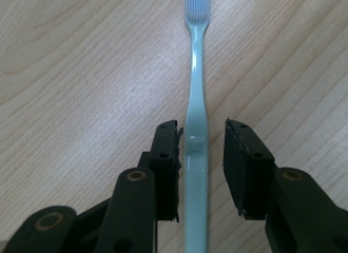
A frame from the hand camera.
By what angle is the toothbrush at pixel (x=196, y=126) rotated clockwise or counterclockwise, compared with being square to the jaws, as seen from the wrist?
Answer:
0°.
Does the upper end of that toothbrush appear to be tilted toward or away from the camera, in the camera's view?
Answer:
Toward the camera.
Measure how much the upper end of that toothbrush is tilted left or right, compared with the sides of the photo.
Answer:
1° right.
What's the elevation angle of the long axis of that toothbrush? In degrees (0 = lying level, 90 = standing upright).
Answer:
2°.
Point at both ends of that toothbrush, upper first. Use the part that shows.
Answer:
(x=197, y=0) and (x=194, y=252)
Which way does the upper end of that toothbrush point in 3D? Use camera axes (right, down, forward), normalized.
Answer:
[0.00, -0.99, -0.12]
